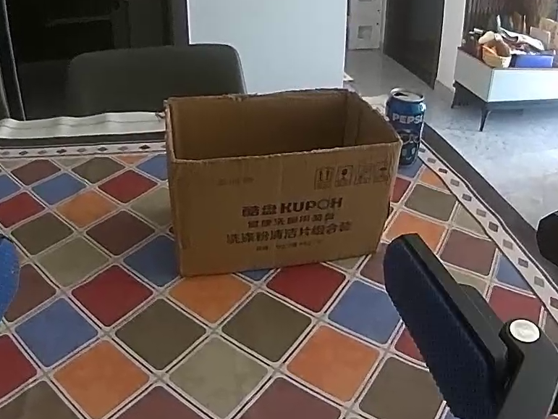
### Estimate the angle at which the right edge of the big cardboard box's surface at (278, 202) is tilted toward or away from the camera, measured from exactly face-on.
away by 16°

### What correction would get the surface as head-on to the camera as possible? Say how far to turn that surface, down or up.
turn it up by 38°

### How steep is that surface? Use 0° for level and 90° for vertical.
88°

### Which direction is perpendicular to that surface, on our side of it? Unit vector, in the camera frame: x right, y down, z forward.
[0.22, 0.61, -0.76]

